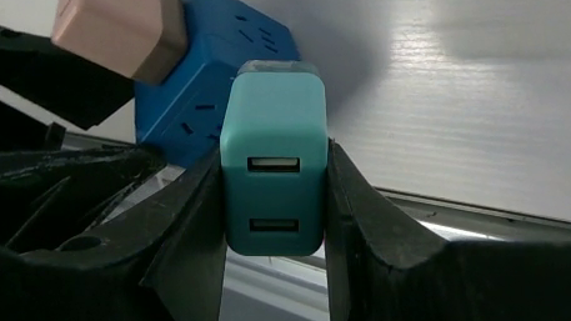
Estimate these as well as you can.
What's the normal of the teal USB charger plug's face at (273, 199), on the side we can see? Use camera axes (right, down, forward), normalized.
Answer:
(-0.02, 0.50, -0.86)
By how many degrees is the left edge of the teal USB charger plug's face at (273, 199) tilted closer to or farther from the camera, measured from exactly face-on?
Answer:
3° farther from the camera
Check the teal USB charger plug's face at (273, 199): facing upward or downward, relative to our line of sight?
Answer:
downward
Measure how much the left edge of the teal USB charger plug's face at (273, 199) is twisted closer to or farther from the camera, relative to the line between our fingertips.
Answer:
1° closer to the camera
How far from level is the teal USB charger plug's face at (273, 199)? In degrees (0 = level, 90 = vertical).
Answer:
35°
